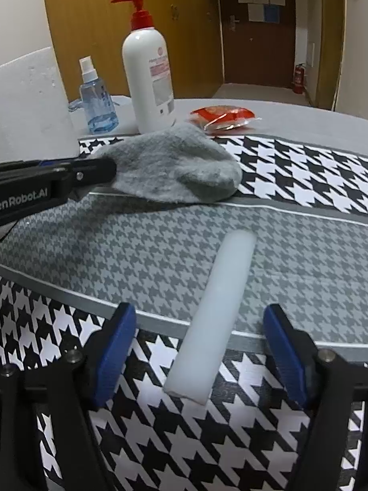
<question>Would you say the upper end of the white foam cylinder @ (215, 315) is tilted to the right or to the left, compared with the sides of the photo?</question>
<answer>to the right</answer>
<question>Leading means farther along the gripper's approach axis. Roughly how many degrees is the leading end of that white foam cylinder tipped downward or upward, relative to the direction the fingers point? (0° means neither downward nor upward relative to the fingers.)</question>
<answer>upward by 39°</answer>
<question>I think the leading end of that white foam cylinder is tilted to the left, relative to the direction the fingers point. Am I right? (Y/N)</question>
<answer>N</answer>
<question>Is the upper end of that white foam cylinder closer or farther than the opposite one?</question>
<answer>farther</answer>
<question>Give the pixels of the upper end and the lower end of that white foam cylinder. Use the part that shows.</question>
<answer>(243, 229) and (184, 399)</answer>
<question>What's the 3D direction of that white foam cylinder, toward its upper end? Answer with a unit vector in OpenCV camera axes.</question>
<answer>[0.37, -0.76, 0.53]</answer>
